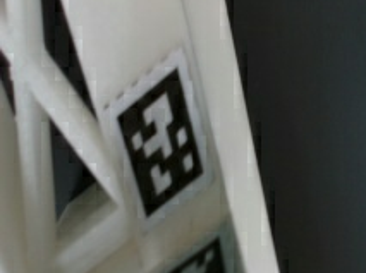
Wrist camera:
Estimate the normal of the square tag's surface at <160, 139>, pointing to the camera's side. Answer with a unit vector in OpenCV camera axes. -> (0.02, 0.23, -0.97)
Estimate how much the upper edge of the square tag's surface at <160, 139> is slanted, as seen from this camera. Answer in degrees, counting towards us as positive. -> 14
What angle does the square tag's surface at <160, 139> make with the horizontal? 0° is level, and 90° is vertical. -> 1 degree
